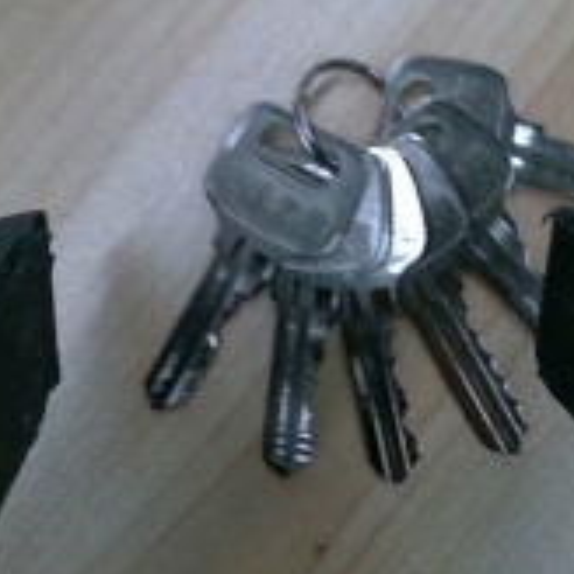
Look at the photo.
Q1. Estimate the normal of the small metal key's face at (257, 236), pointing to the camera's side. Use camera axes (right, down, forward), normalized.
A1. (-0.05, -0.04, -1.00)

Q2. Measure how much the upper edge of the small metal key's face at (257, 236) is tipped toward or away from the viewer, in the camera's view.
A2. away from the viewer by 6°

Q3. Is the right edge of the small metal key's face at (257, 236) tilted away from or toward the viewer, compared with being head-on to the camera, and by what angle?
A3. toward the viewer by 5°

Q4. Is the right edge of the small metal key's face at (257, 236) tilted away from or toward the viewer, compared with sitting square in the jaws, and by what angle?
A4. toward the viewer by 8°

